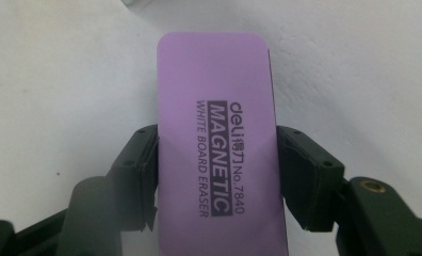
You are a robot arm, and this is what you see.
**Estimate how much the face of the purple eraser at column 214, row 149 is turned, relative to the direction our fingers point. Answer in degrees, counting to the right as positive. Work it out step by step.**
Normal (right, down, forward): (0.09, -0.16, -0.98)
Fingers: (-0.07, -0.30, 0.95)
Result: 1

